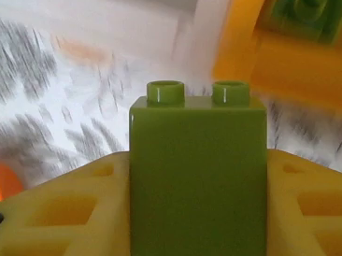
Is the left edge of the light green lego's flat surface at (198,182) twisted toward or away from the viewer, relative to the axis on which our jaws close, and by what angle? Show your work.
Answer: Normal (right, down, forward): (-0.06, 0.16, -0.99)
Line between the fingertips: (1.00, -0.01, -0.06)
Result: Away from the viewer by 1°
